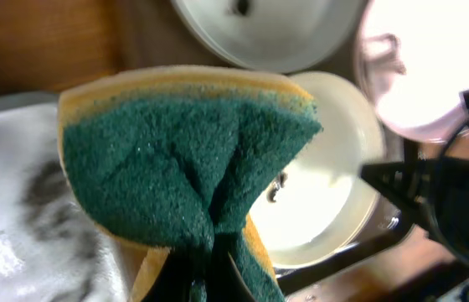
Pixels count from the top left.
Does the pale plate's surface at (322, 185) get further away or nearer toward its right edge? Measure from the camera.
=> further away
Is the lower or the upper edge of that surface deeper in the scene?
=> the lower edge
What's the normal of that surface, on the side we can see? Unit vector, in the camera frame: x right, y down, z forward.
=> x=0.42, y=0.15, z=-0.90
